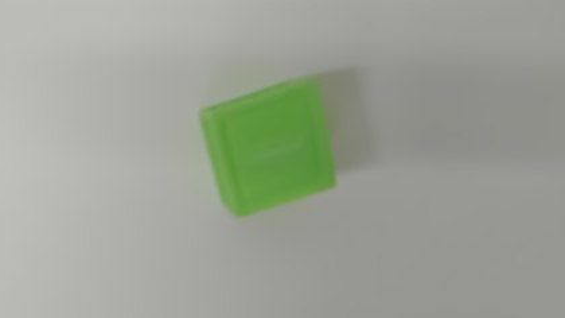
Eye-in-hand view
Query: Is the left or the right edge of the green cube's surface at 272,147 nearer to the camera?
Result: left
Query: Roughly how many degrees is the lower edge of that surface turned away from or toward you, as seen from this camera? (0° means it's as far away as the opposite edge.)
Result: 3 degrees away
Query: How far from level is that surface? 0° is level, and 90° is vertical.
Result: 0 degrees
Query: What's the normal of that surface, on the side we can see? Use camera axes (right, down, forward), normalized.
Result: x=0.19, y=0.07, z=-0.98
